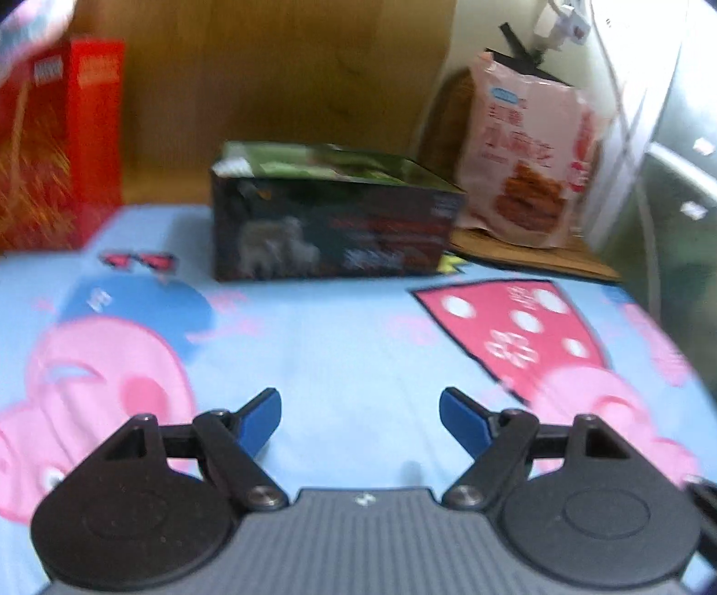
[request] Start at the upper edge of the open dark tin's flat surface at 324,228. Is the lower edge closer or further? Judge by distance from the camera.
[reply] Further
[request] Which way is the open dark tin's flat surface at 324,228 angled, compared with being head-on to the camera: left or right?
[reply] Right
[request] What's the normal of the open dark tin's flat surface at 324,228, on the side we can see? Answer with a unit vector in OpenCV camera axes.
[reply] (0.32, 0.58, -0.75)
